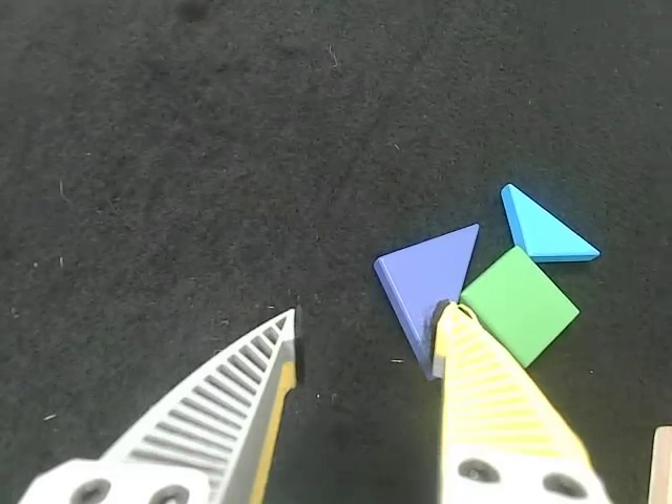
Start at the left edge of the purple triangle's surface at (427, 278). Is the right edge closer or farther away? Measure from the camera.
Farther away
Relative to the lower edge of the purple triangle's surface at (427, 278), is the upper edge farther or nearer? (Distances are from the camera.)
Farther
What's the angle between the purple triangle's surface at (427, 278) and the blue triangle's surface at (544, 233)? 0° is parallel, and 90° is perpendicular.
1°
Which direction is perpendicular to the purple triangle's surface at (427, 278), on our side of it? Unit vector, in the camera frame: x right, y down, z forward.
[0.18, -0.35, -0.92]
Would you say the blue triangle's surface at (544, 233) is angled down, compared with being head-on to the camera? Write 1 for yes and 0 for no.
0
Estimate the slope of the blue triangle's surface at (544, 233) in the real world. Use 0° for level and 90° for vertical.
1°
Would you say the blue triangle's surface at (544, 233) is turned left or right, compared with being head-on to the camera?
Right
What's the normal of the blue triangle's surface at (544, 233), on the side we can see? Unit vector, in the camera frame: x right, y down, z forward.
[0.17, -0.36, -0.92]
